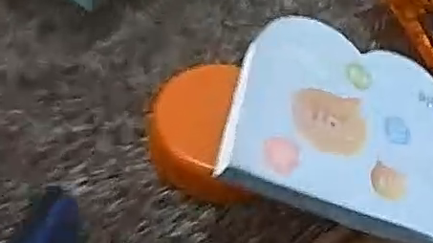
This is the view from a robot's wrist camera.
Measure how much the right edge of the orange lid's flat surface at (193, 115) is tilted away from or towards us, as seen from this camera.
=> 7 degrees away
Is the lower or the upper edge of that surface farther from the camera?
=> Upper
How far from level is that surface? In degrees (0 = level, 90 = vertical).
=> 5 degrees
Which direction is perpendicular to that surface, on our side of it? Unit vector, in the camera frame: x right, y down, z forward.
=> [0.13, -0.60, -0.79]
